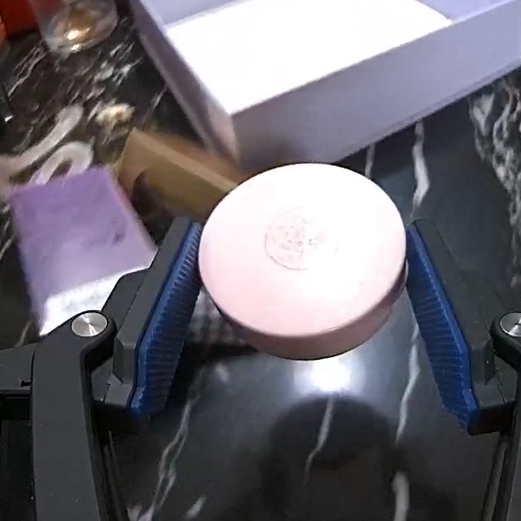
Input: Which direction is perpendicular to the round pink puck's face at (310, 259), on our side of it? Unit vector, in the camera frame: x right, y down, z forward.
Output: x=-0.19, y=-0.49, z=-0.85
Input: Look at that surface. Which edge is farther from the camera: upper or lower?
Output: The upper edge.
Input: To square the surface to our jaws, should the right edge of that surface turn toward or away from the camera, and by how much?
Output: Turn it away from the camera by 7 deg.
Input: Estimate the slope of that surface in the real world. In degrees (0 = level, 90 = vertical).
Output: 4 deg.
